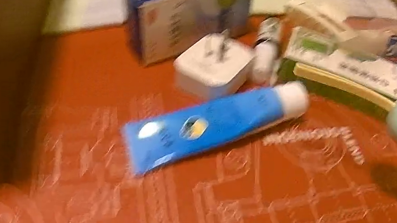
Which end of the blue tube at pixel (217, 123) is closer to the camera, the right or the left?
Left.
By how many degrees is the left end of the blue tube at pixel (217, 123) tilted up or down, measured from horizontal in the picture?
20 deg down.
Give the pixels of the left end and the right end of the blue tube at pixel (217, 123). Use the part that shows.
(127, 156) and (307, 92)
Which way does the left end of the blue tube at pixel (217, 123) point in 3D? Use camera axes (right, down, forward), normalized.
[-0.94, 0.33, -0.09]
